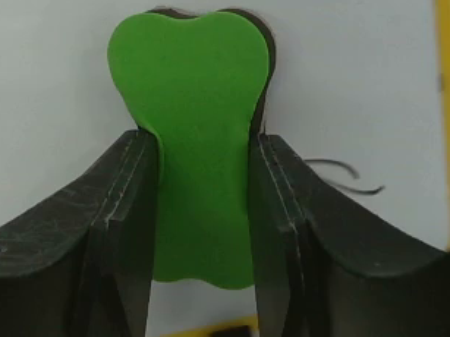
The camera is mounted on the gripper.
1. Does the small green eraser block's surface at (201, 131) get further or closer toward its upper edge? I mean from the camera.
closer
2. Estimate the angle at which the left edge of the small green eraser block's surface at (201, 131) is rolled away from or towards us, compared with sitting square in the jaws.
4 deg away from us
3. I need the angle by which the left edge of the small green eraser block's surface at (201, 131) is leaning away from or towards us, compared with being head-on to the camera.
5 deg away from us
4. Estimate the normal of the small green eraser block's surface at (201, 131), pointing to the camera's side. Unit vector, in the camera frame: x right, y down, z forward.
[-0.04, 0.35, -0.94]
